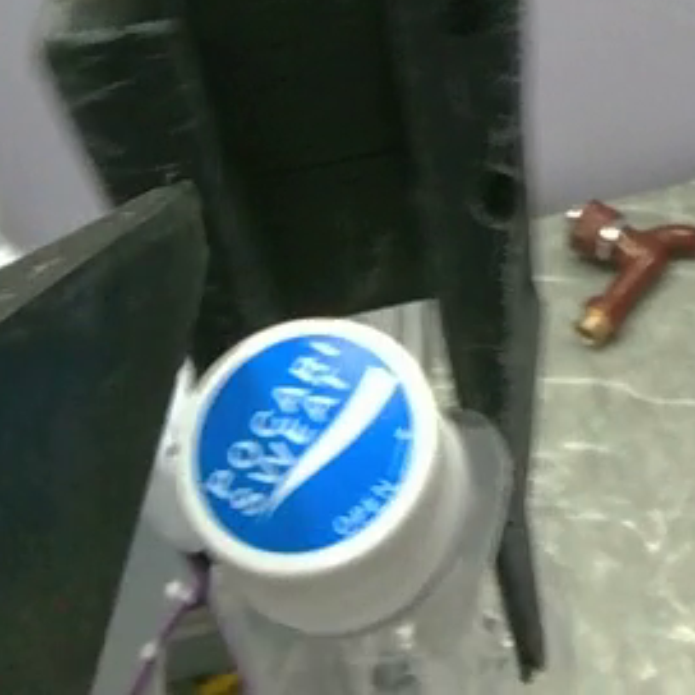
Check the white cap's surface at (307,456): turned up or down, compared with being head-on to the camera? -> up
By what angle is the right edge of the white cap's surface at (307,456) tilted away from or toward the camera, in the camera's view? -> 14° toward
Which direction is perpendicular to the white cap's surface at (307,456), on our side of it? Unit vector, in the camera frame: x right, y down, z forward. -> x=-0.21, y=-0.34, z=-0.92
